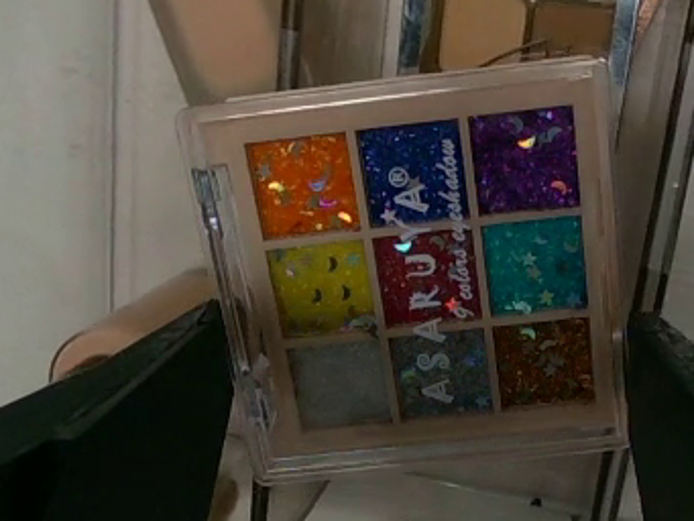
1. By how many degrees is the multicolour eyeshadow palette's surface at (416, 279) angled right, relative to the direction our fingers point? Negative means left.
1
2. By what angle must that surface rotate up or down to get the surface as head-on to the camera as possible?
turn it 16° up
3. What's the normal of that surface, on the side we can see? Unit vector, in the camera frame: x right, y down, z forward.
[-0.12, 0.25, -0.96]
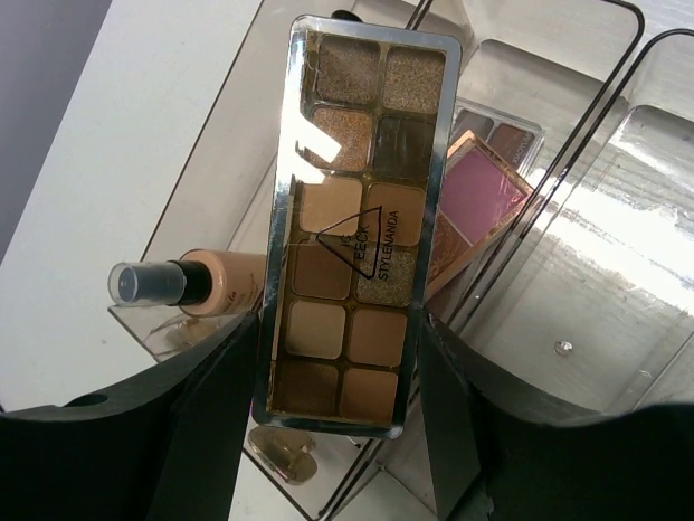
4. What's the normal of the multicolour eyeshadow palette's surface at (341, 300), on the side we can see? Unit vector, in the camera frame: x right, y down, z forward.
[-0.03, 0.02, -1.00]
